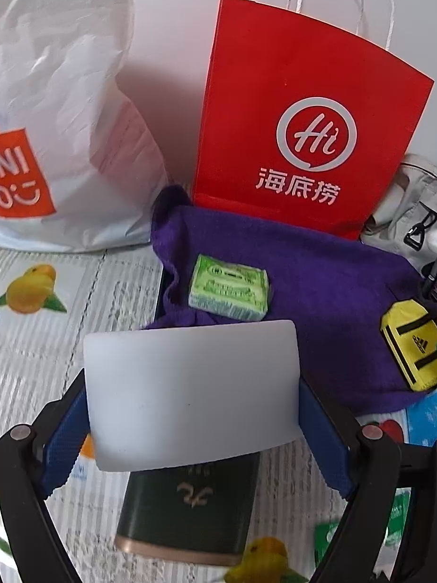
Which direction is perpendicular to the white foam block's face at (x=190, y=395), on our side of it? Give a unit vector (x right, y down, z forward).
(0.25, -0.19, -0.95)

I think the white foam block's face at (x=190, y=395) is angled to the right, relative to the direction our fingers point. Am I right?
yes

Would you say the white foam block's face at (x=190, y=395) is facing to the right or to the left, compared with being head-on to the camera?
right

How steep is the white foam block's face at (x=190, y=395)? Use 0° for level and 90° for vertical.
23 deg

